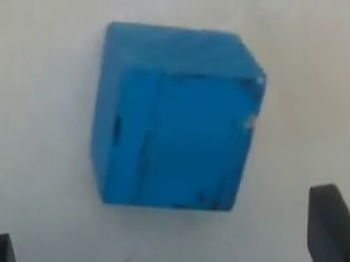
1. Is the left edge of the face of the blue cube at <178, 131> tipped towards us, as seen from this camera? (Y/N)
Y
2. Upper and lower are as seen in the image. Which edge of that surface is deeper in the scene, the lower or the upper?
Lower.
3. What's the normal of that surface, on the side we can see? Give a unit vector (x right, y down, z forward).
[0.16, 0.39, -0.91]
